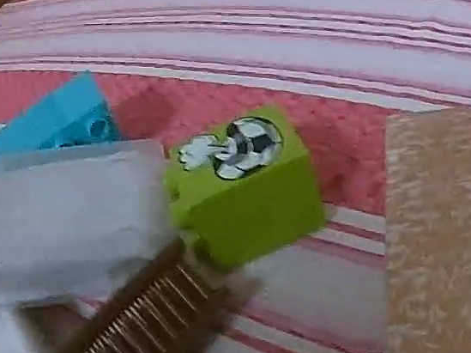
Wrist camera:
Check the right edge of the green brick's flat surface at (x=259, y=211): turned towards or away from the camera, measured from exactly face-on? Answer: Away from the camera
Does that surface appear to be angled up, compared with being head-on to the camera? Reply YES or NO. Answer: NO
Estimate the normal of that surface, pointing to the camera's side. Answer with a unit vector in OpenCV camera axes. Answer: [0.23, 0.56, -0.79]
